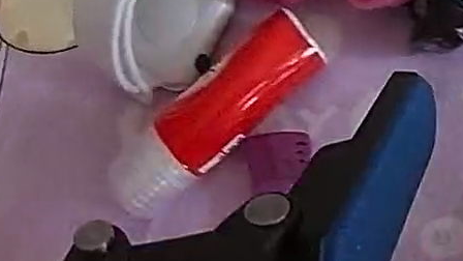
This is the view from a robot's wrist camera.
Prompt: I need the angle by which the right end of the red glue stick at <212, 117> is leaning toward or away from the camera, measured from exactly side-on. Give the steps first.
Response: Ends: right <309, 34>; left <119, 200>
Axis, left to right (right, down, forward): x=0.76, y=-0.64, z=-0.14
Result: 9 degrees toward.

